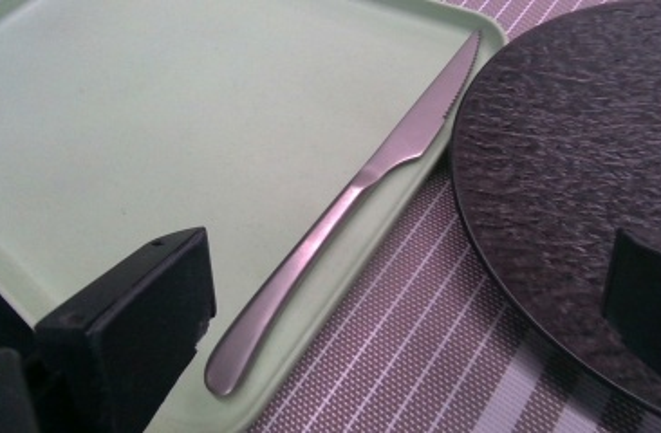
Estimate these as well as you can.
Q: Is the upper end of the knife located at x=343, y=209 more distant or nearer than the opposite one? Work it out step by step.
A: Ends: upper x=486, y=42; lower x=196, y=380
Axis, lower to upper (right, down, forward): [0.63, -0.73, 0.26]
Result: more distant
